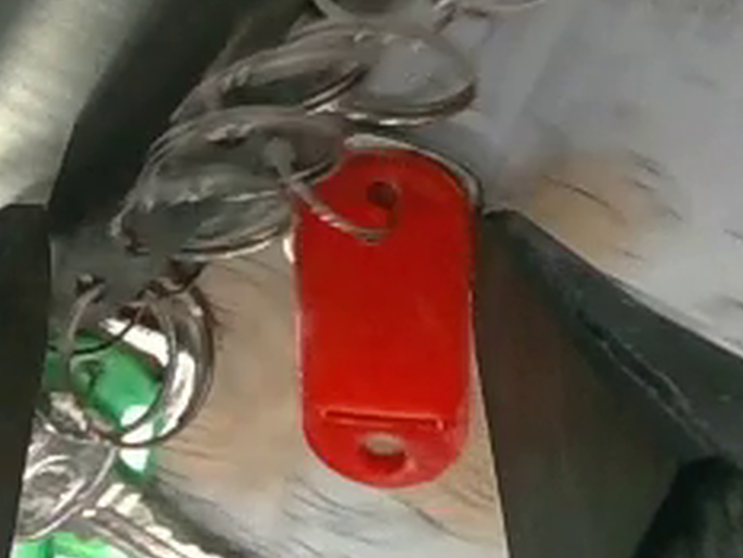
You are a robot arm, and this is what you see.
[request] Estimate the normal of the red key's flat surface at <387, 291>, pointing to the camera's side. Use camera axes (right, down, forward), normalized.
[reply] x=-0.03, y=0.20, z=-0.98
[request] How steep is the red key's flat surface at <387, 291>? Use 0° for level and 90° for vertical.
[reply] 19 degrees
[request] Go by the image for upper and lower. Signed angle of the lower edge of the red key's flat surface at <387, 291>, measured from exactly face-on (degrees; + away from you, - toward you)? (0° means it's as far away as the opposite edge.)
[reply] 12
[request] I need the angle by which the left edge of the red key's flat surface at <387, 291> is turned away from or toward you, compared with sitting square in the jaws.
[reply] 6 degrees away from me
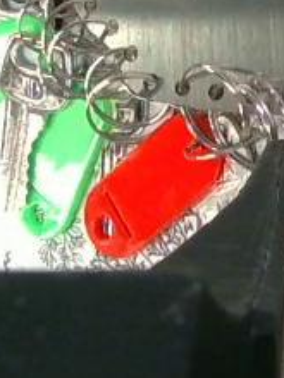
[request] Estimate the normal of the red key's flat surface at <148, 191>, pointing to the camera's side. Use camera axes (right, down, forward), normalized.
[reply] x=-0.57, y=0.09, z=-0.82
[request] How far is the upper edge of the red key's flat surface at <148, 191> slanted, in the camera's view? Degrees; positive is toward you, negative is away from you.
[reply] 7
